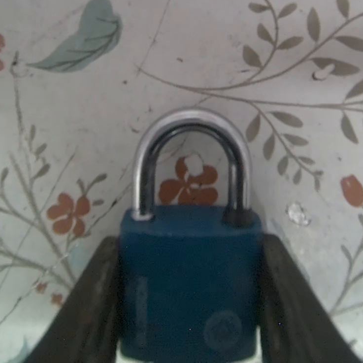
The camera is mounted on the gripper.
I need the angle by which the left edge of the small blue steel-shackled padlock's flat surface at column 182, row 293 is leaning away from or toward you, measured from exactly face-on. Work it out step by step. Normal (right, down, forward): x=-0.03, y=0.37, z=-0.93
Result: Away by 2 degrees
